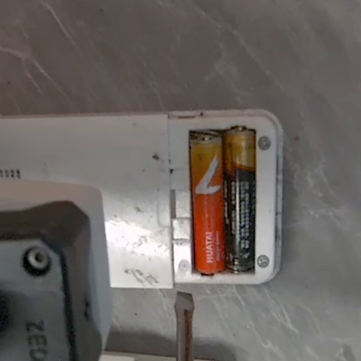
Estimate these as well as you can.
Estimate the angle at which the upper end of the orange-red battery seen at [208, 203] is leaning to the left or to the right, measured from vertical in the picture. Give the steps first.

Ends: upper [204, 130]; lower [212, 274]
Result: Left by 3°

